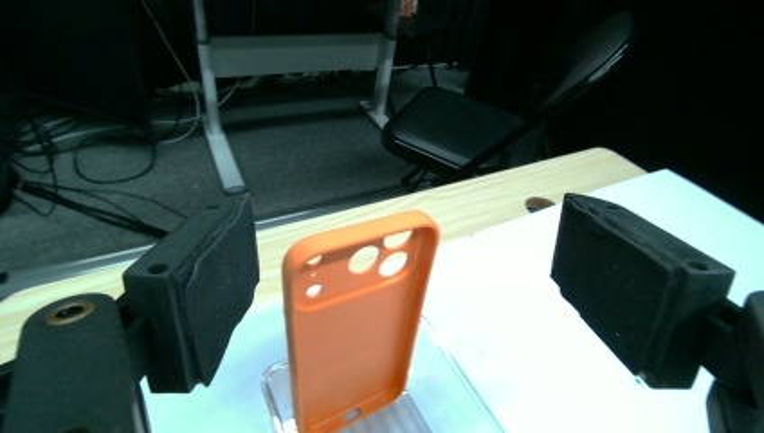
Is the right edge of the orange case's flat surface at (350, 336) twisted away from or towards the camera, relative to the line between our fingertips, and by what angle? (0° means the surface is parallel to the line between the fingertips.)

away by 28 deg

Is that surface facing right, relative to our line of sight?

yes

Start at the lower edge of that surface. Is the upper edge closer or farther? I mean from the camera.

closer

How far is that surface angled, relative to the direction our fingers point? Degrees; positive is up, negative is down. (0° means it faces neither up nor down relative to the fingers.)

-17

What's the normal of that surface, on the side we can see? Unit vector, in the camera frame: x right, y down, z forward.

x=0.47, y=0.51, z=-0.72

